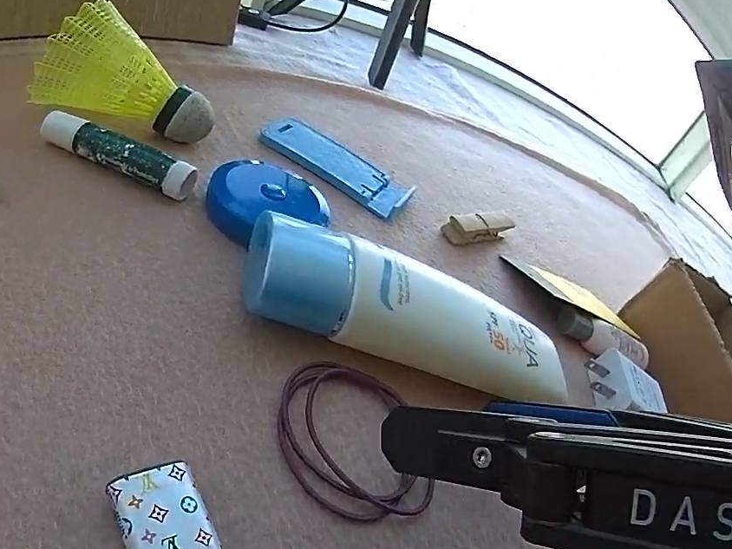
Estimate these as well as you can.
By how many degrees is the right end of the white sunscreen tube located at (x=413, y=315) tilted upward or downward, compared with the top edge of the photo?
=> 22° down
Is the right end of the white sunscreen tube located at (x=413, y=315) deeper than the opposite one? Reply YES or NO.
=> YES
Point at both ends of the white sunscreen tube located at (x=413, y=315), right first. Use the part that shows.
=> (x=572, y=389) and (x=245, y=258)
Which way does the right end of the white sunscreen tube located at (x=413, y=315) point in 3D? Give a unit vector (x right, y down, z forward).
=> [0.87, 0.30, 0.39]
